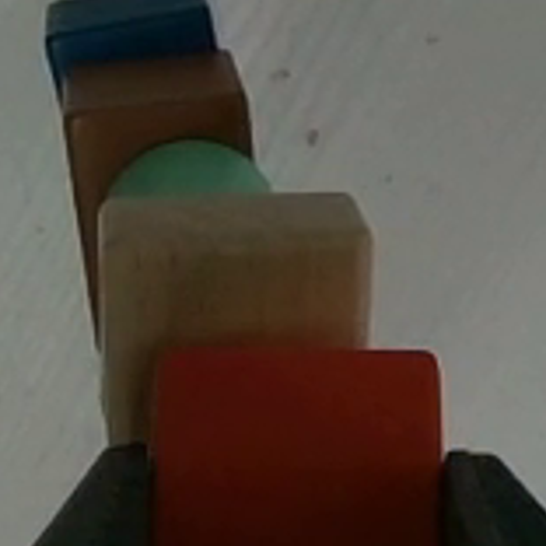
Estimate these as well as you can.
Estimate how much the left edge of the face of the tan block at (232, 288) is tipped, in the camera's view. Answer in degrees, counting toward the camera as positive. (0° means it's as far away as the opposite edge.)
-5
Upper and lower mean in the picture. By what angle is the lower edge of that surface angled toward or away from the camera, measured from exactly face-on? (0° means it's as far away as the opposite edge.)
6 degrees away.
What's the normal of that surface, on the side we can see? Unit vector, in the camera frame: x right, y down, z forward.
(-0.05, 0.09, -0.99)
